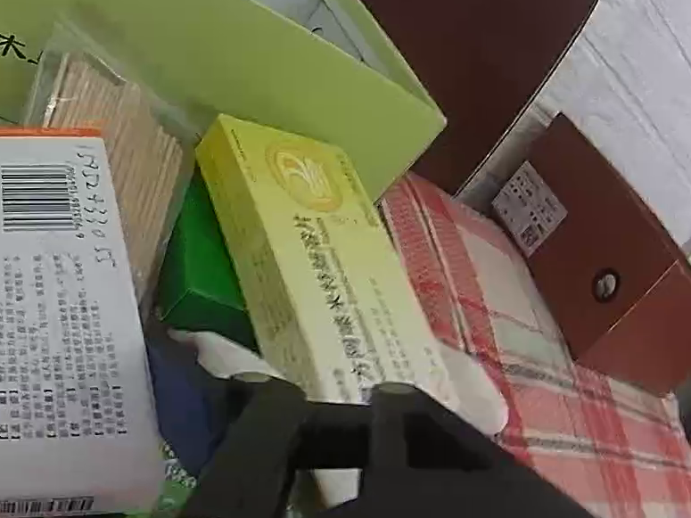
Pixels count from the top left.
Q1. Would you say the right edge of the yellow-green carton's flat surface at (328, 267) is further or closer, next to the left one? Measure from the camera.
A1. Further.

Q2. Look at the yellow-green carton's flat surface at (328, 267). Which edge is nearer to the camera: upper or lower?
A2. The lower edge.

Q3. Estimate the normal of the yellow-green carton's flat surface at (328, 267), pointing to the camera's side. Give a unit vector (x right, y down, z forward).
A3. (0.62, -0.58, -0.52)

